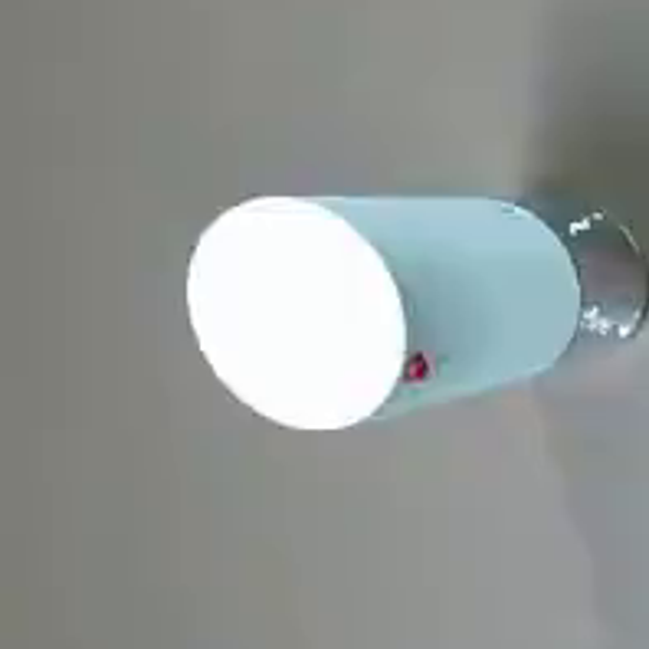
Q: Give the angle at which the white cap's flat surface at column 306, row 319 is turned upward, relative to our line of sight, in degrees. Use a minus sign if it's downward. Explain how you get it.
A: Normal (right, down, forward): x=-0.50, y=0.08, z=-0.86
Result: -5
